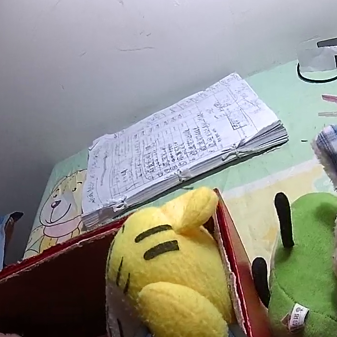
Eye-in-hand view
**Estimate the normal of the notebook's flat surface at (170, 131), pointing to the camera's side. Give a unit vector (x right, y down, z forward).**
[-0.42, -0.75, -0.51]

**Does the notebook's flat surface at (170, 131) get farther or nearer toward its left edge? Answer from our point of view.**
farther

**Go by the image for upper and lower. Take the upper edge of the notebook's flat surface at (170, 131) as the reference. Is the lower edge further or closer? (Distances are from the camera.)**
closer

